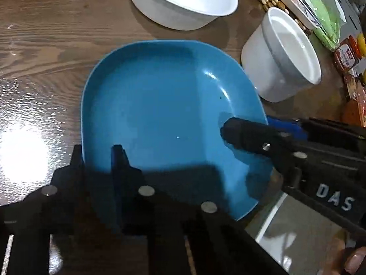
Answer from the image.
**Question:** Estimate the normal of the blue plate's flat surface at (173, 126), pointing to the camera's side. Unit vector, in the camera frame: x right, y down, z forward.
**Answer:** (0.44, -0.16, -0.88)

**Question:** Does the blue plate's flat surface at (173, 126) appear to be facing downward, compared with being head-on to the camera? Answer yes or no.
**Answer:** no

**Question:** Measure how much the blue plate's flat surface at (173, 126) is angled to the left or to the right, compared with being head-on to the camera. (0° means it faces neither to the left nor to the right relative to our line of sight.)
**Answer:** right by 24 deg

